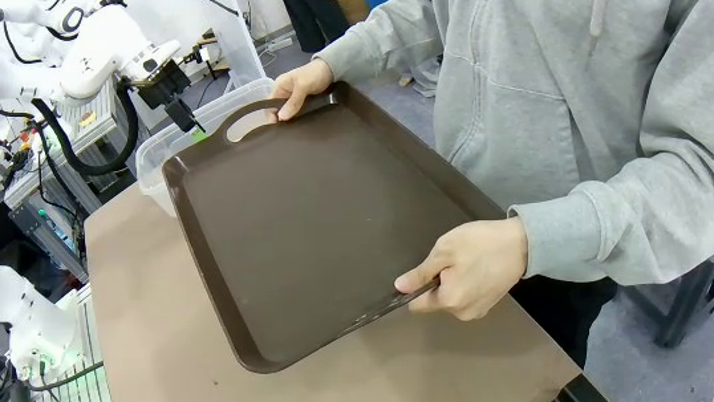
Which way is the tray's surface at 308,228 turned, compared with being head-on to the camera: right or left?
left
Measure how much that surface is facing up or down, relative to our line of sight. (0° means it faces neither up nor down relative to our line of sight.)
up by 44 degrees
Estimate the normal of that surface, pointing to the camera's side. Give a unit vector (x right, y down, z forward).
(-0.12, -0.72, -0.69)
